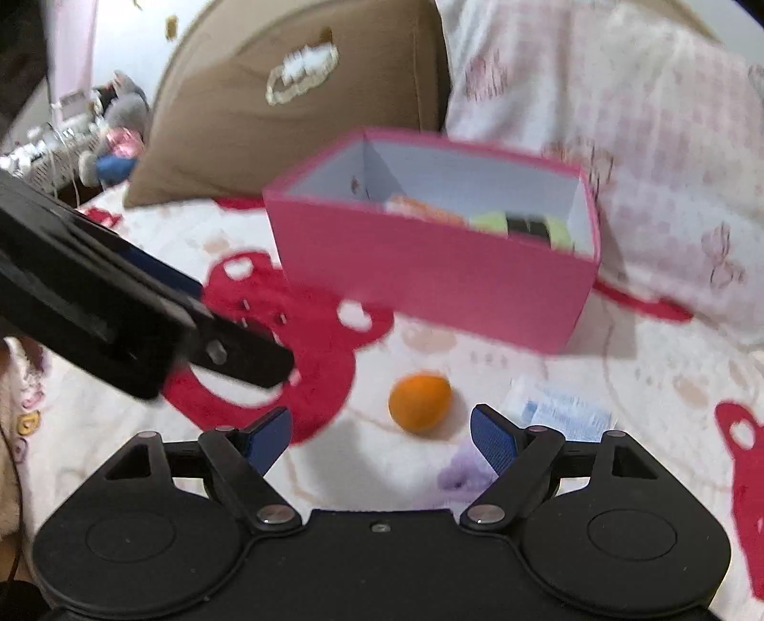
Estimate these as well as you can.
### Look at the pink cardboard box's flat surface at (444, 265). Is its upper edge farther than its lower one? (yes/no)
no

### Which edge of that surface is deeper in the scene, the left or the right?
the left edge

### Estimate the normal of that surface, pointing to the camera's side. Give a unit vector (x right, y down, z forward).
x=-0.40, y=0.66, z=-0.63

